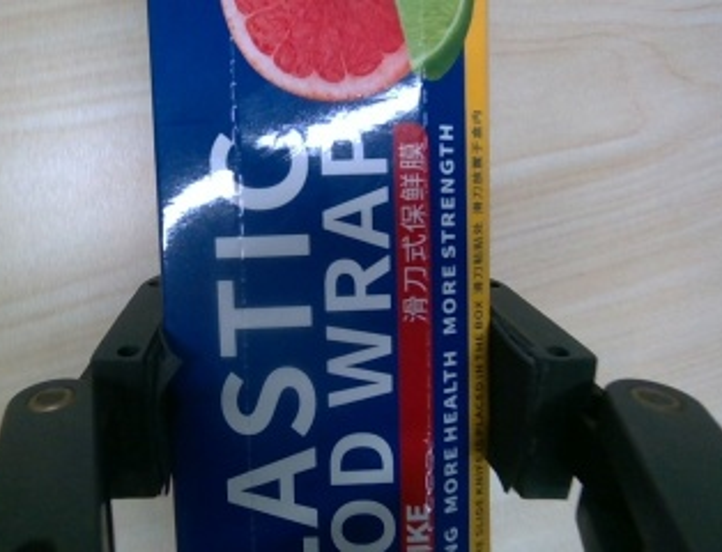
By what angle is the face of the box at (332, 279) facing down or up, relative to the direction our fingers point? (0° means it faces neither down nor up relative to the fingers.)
Up by 15 degrees.

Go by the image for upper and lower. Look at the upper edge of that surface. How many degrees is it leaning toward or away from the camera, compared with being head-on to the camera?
Toward by 3 degrees.

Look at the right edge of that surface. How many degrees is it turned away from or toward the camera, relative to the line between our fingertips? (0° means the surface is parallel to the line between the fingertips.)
Away by 1 degree.

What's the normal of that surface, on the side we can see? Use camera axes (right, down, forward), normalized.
(0.19, 0.04, -0.98)

